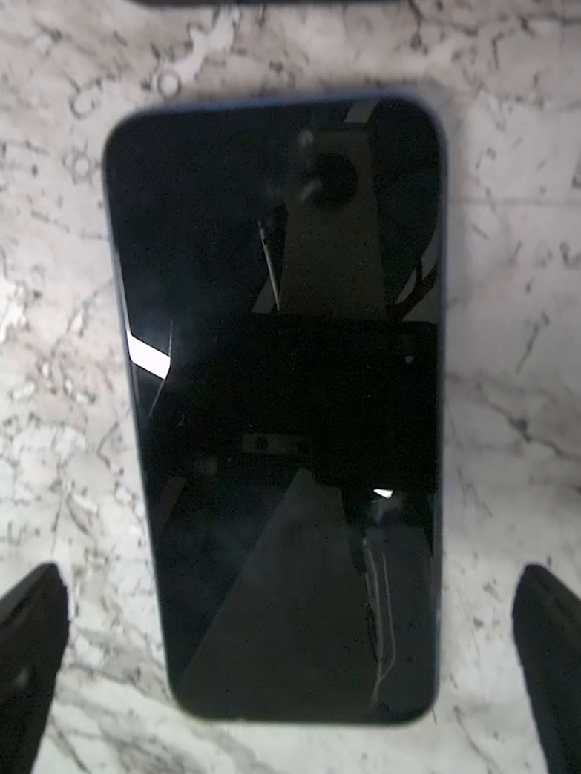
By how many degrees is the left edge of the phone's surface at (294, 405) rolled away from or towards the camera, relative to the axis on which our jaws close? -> 3° away from the camera
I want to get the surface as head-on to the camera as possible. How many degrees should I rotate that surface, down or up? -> turn it 23° up
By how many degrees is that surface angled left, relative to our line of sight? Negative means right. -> 3
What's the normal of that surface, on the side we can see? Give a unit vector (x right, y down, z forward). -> [-0.05, 0.36, -0.93]
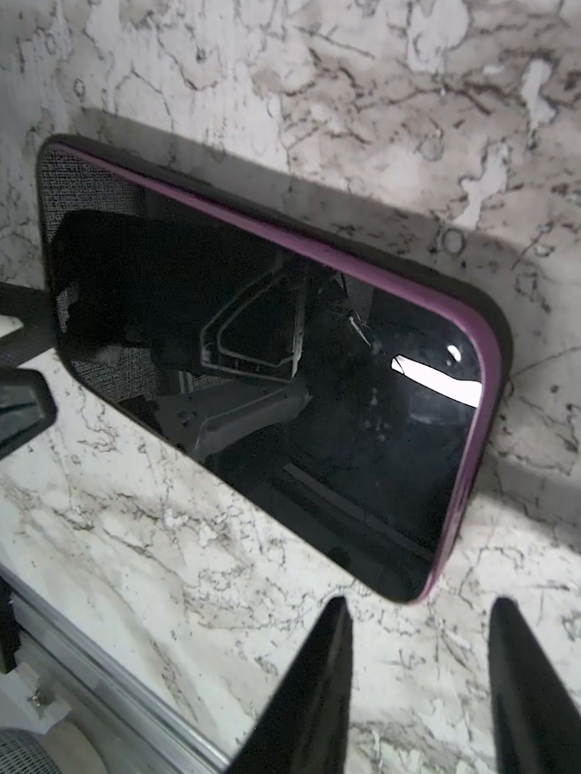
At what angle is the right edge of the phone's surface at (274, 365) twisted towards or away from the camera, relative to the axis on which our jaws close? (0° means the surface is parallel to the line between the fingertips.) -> 27° towards the camera
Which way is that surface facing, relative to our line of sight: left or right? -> left
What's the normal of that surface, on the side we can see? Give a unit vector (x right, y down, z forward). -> [-0.65, 0.34, -0.68]
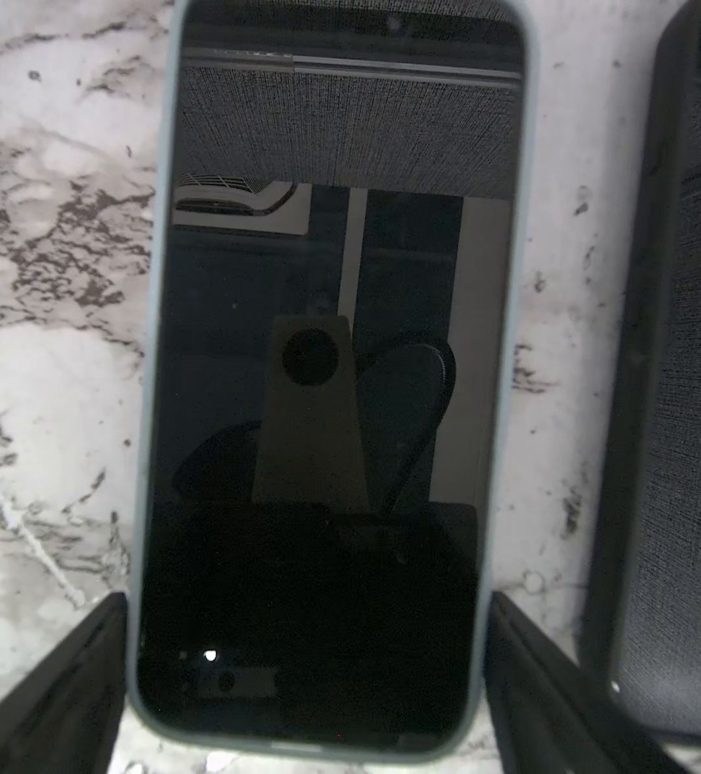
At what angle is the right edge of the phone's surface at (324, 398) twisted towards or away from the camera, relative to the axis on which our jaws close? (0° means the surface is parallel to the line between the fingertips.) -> 1° towards the camera
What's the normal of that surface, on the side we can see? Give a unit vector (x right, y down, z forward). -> [0.09, 0.04, -1.00]
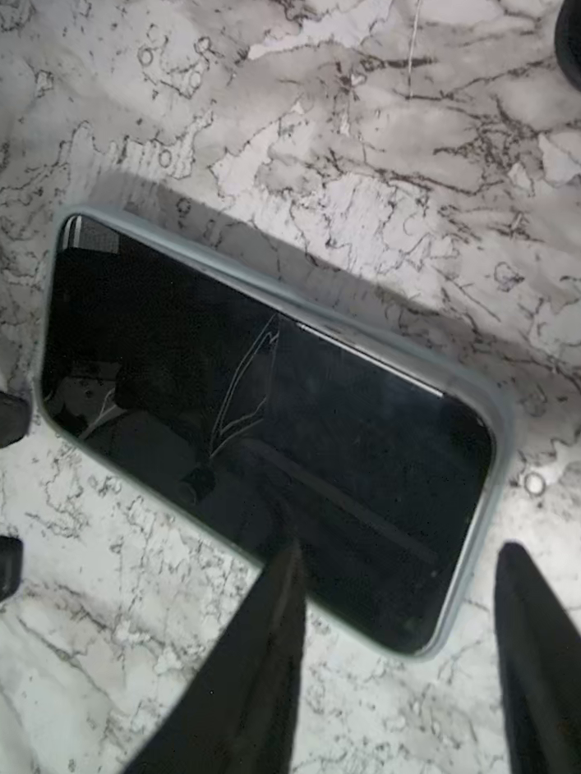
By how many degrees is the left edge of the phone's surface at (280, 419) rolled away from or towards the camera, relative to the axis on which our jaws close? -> 21° away from the camera
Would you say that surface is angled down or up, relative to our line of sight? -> down
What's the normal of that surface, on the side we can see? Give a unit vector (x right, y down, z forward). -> [-0.52, 0.26, -0.81]
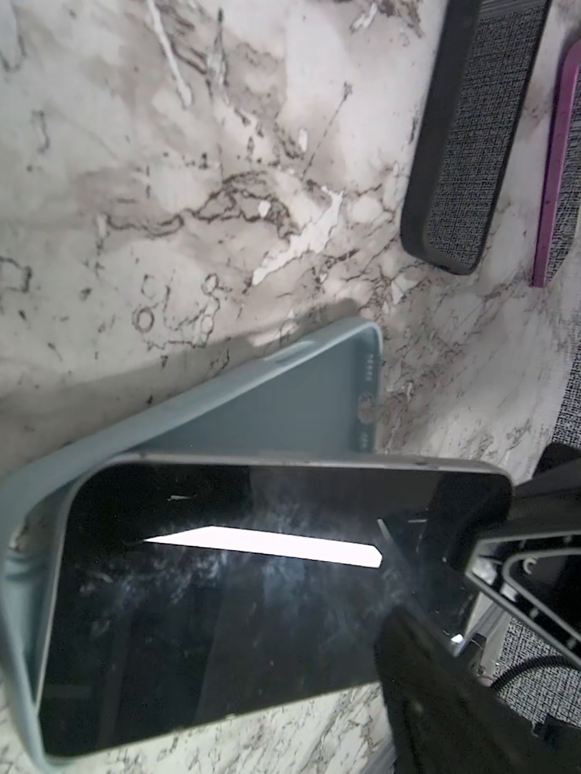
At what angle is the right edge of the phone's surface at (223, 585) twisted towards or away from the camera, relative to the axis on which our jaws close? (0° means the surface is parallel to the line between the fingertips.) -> 25° away from the camera
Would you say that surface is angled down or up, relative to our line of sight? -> down
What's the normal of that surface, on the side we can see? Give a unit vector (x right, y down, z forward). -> [0.63, 0.27, -0.73]
